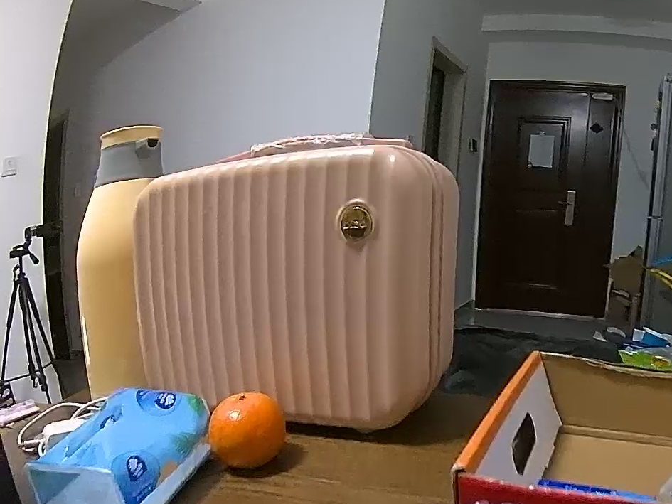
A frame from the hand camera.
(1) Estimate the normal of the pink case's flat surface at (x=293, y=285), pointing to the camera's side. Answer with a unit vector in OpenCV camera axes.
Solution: (-0.44, 0.08, -0.90)
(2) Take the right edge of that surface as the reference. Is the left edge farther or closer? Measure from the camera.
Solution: Farther
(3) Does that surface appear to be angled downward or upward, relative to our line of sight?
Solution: Down
